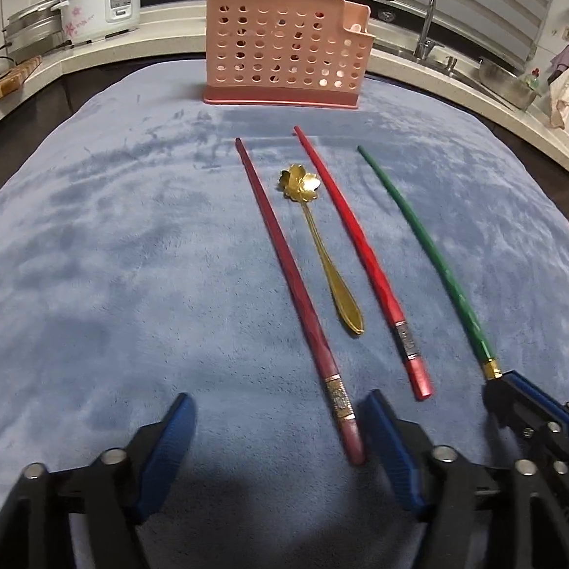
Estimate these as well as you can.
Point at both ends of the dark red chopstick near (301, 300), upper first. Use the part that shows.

(237, 138) and (360, 464)

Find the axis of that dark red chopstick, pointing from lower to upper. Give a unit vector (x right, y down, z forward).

x=-0.29, y=-0.80, z=0.53

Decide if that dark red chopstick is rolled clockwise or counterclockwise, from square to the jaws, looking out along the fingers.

CCW

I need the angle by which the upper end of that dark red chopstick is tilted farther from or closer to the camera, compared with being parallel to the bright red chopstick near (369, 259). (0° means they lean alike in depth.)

0°

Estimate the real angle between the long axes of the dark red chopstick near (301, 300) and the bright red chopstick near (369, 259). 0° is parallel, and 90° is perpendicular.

3°

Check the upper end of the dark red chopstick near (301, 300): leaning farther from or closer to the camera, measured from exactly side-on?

farther

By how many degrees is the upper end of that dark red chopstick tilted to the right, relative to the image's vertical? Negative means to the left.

-21

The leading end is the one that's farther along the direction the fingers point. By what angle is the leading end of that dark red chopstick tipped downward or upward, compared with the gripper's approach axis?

up by 46°

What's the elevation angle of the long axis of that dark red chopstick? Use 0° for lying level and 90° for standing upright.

1°

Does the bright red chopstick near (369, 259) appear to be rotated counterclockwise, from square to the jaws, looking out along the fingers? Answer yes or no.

yes

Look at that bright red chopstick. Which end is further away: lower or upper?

upper

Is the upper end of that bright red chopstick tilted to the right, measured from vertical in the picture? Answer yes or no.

no

